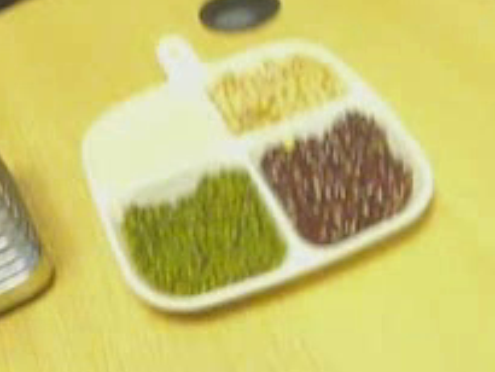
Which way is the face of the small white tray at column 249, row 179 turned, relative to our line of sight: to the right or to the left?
to the left

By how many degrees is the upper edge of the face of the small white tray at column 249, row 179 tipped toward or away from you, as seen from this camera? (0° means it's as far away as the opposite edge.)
40° away from me

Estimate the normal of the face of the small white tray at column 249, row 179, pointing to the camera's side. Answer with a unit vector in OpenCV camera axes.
[-0.16, -0.62, -0.77]

